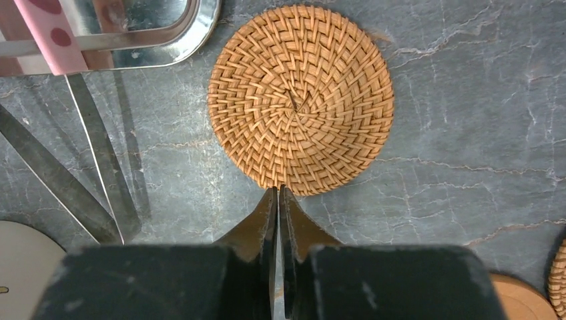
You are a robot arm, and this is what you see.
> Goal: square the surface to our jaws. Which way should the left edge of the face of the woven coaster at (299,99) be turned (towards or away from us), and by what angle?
Turn it towards us by 7°.
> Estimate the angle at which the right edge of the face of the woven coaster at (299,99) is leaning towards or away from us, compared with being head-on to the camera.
Towards by 4°.
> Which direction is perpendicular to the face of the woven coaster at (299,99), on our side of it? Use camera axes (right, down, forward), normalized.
x=-0.12, y=0.29, z=-0.95
